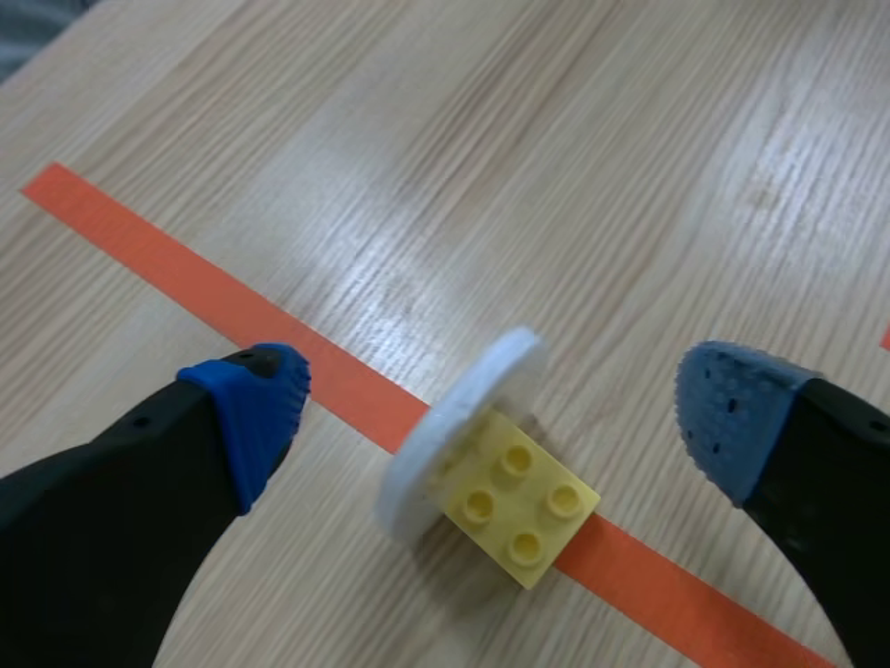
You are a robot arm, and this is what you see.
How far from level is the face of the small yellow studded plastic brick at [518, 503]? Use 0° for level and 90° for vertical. 4 deg.
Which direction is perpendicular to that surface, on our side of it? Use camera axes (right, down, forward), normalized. [-0.09, -0.31, -0.95]
